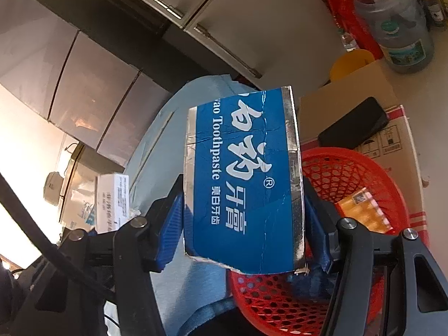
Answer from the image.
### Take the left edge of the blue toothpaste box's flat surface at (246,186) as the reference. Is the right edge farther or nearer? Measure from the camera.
nearer

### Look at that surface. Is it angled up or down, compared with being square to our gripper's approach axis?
up

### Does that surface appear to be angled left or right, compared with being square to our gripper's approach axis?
left

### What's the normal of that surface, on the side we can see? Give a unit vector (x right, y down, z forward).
x=-0.28, y=-0.22, z=-0.94

